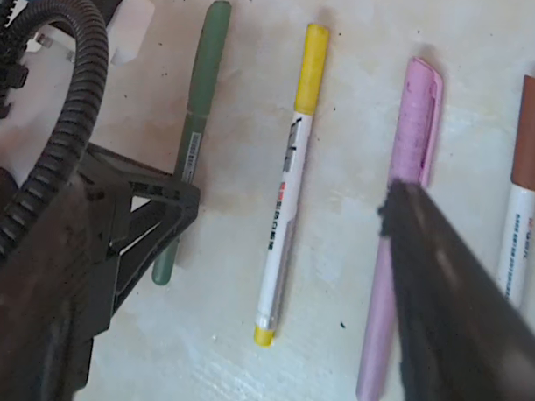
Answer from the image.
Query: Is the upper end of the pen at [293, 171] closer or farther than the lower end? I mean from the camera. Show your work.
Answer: Ends: upper [320, 25]; lower [260, 345]
Axis, lower to upper (right, down, forward): x=0.23, y=-0.94, z=-0.24
Result: Closer.
